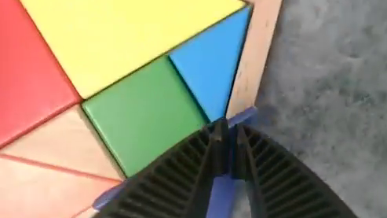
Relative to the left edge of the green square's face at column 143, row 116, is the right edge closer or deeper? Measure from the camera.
closer

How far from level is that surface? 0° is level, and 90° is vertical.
3°

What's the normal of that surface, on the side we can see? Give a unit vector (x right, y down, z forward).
[-0.09, 0.19, -0.98]

